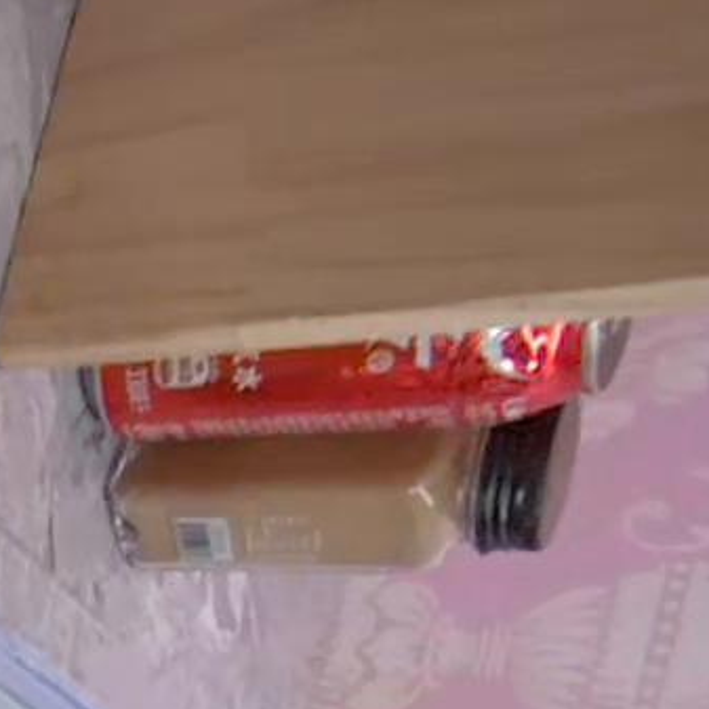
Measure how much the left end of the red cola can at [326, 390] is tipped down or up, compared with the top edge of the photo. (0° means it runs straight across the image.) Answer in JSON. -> {"direction": "down", "degrees": 4}
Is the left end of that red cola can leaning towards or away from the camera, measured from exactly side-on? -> Away.
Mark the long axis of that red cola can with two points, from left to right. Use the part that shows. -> [80, 409] and [620, 369]
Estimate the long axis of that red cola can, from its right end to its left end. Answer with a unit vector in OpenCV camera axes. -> (-0.97, -0.02, 0.24)
